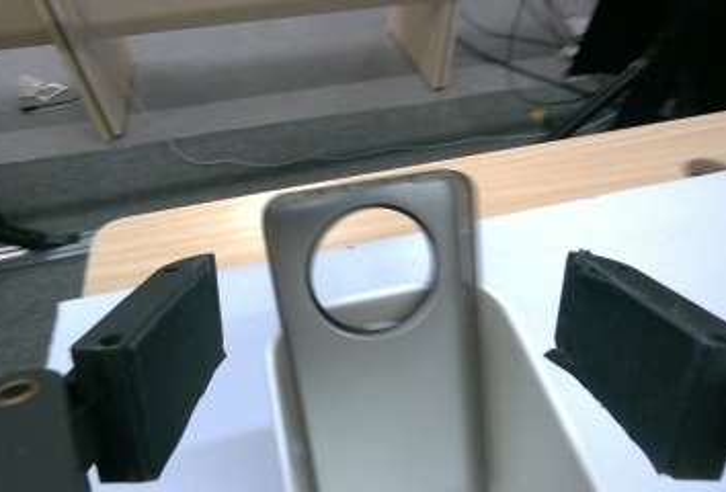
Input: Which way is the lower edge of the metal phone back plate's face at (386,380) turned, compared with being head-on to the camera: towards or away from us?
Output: away from us
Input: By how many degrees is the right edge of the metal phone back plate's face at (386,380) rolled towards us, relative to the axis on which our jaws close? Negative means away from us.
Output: -11
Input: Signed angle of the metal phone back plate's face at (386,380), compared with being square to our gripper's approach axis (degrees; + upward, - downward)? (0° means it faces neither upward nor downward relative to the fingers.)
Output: 5
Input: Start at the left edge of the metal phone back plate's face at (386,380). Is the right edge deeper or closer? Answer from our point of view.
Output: deeper
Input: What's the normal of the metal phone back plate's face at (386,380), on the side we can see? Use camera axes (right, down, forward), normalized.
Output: [0.22, 0.21, -0.95]
